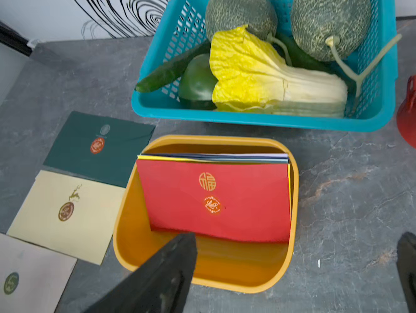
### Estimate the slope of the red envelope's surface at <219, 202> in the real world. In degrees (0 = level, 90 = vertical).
36°.

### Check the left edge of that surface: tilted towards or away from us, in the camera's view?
Away.

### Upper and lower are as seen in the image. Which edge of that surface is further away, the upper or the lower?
Lower.

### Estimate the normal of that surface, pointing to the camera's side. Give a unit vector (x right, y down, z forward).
x=-0.51, y=0.38, z=-0.77

